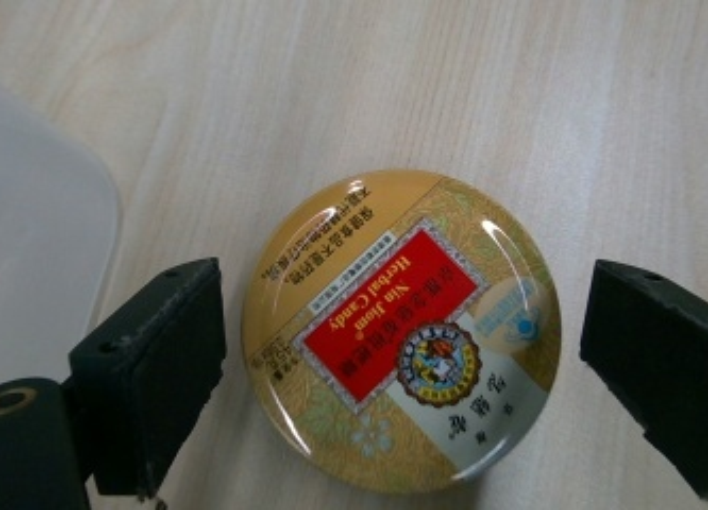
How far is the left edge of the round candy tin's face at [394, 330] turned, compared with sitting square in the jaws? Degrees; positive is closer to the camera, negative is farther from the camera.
0
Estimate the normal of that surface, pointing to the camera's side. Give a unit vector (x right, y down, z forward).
(-0.02, -0.14, -0.99)
